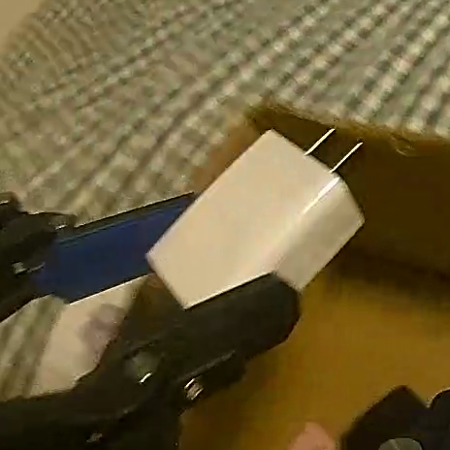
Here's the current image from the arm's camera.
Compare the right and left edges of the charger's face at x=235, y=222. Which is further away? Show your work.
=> Normal (right, down, forward): x=-0.50, y=-0.54, z=-0.68
Result: The left edge.
